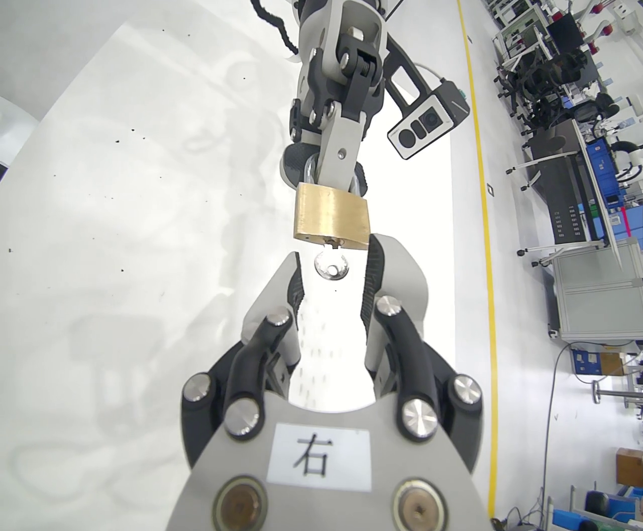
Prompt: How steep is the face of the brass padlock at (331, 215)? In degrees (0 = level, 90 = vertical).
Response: 1 degree

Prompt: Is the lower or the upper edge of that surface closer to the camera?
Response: lower

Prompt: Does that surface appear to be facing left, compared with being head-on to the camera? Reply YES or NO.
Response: NO

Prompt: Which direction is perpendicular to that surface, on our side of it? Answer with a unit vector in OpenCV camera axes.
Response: [0.43, -0.19, -0.88]

